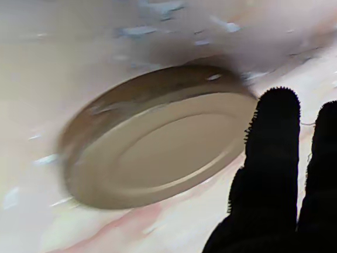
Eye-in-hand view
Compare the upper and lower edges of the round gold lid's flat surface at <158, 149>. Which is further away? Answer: The lower edge.
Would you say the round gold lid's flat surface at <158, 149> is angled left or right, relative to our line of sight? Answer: Right.
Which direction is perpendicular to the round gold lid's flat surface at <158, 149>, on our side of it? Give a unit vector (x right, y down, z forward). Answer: (0.31, 0.72, -0.61)
